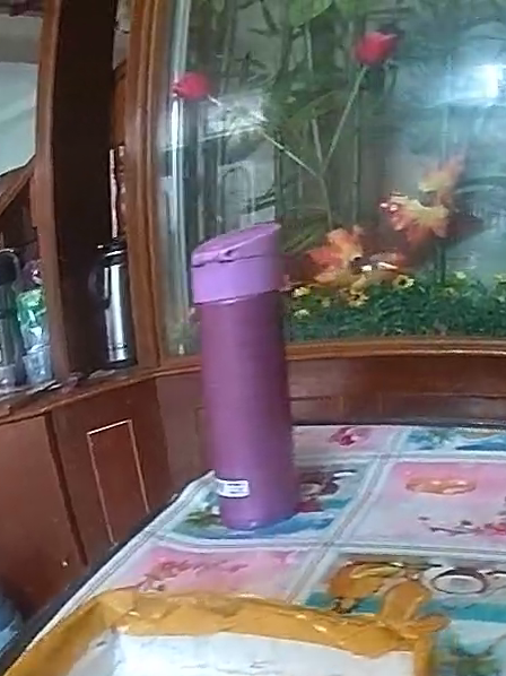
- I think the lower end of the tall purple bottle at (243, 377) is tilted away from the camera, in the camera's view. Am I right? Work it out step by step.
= Ends: lower (259, 529); upper (236, 227)
Axis, upper to lower (right, down, forward): [0.10, 0.99, 0.12]
Result: yes
